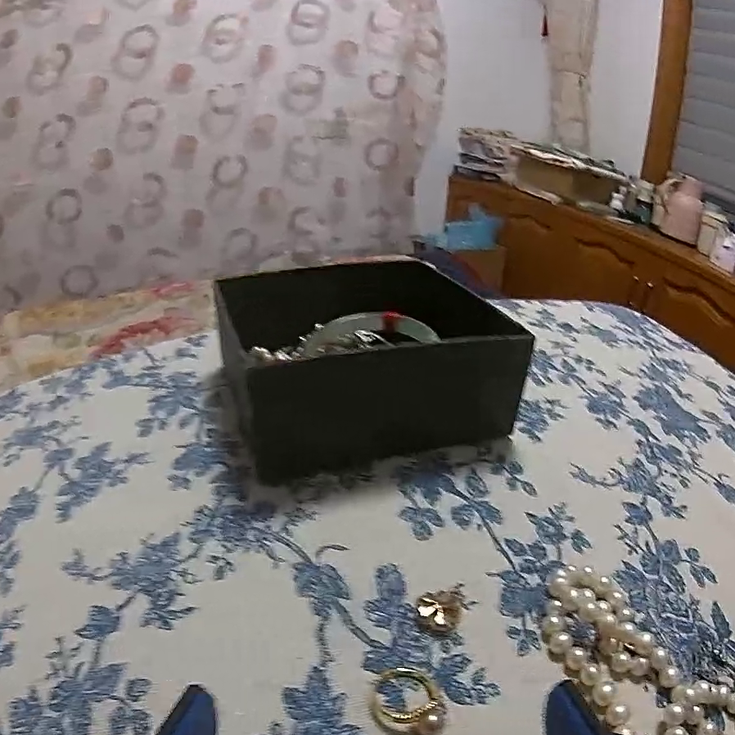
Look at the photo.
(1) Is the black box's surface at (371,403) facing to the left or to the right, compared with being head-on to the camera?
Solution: To the right
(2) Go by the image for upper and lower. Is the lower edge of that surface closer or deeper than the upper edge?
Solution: Deeper
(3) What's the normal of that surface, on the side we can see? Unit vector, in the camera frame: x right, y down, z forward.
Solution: x=0.35, y=0.46, z=-0.82
